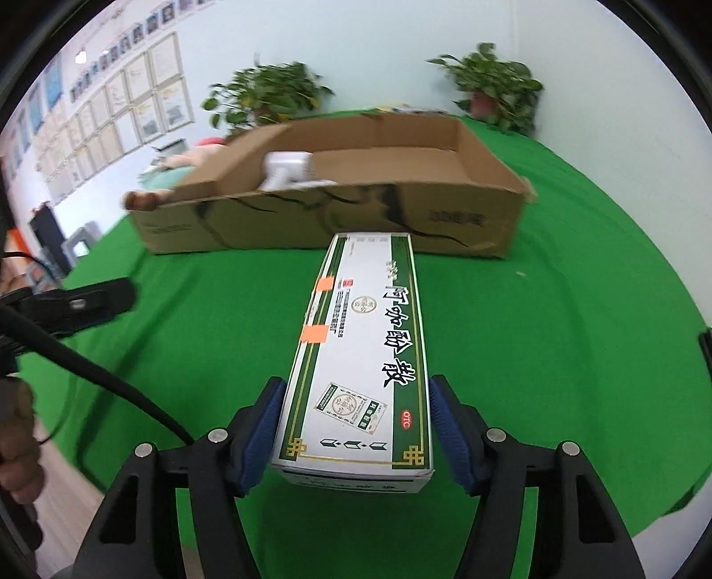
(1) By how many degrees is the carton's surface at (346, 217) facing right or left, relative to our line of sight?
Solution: left by 11°
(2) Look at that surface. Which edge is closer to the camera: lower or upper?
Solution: upper
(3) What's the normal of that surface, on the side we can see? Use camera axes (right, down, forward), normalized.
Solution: (-0.13, 0.75, -0.64)
